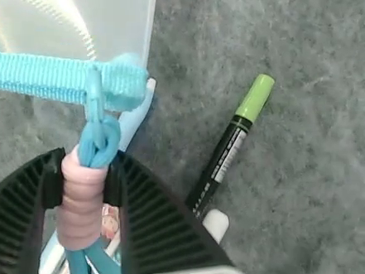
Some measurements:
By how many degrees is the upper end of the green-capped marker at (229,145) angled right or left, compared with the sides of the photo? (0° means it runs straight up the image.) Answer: 30° right
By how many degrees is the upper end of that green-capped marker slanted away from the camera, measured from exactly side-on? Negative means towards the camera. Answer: 13
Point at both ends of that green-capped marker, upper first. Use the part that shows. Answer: (268,75) and (190,213)
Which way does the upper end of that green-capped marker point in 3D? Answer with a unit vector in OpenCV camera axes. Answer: [0.50, -0.85, 0.18]
